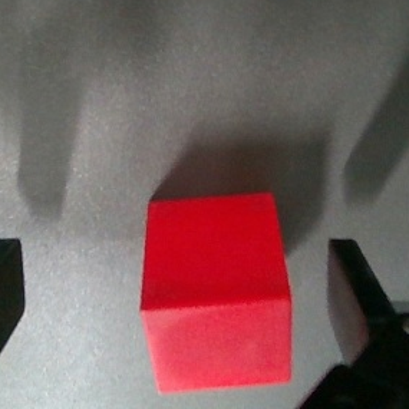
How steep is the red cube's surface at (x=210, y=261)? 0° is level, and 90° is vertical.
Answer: 89 degrees
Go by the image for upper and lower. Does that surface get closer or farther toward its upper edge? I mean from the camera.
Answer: farther
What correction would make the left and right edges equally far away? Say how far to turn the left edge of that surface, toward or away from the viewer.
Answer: turn it toward the viewer by 7 degrees
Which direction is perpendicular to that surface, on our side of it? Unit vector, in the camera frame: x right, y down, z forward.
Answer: (-0.10, -0.71, -0.70)
